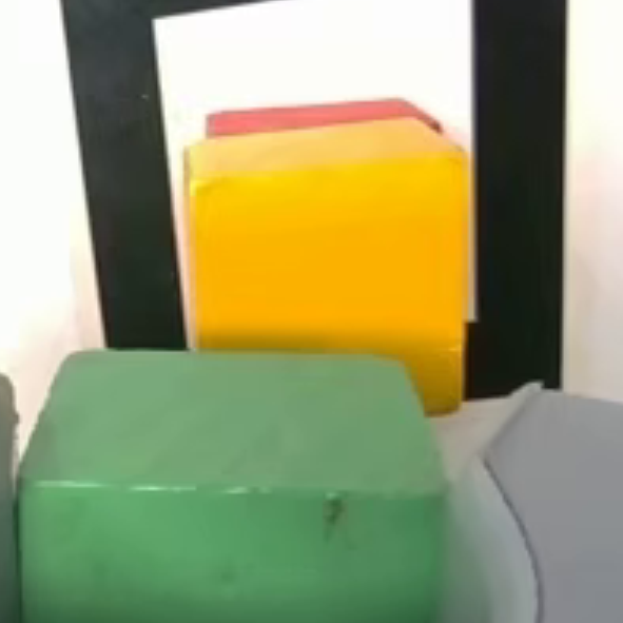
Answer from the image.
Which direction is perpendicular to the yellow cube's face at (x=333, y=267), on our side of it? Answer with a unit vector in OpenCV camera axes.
x=0.12, y=0.23, z=-0.97
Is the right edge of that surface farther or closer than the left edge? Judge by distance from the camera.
Farther.
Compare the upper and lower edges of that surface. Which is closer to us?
The upper edge.
